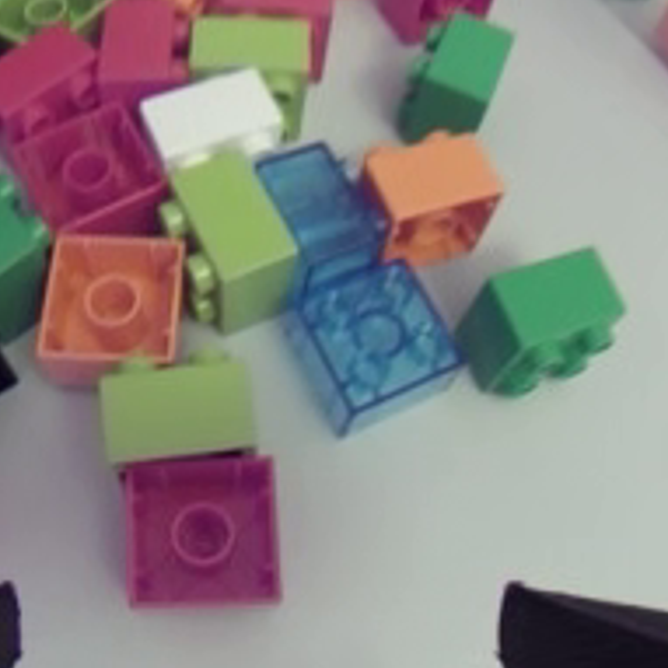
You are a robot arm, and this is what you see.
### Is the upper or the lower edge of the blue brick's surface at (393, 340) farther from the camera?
the upper edge

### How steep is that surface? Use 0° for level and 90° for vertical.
2 degrees

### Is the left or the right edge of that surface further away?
the right edge

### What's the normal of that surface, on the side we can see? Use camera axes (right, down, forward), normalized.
(0.10, -0.38, -0.92)

